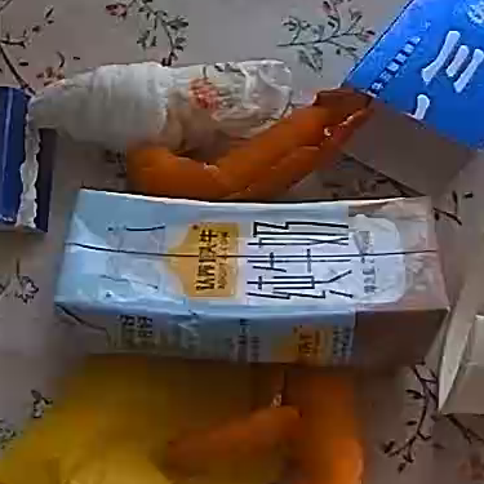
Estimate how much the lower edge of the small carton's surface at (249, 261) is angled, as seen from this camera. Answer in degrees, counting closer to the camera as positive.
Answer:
35
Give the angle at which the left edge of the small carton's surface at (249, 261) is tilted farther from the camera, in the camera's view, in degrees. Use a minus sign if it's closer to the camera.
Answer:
-1
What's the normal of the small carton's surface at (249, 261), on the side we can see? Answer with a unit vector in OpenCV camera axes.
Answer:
[0.01, -0.59, -0.81]
